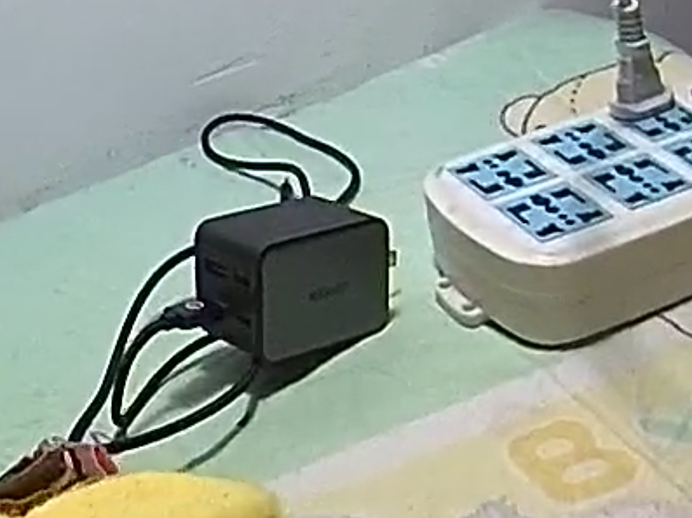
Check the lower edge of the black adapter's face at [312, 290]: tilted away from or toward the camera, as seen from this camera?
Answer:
Away from the camera
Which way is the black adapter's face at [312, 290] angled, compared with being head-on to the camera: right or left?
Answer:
Right
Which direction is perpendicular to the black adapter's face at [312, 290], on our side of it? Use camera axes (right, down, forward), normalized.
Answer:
[0.69, 0.19, -0.70]
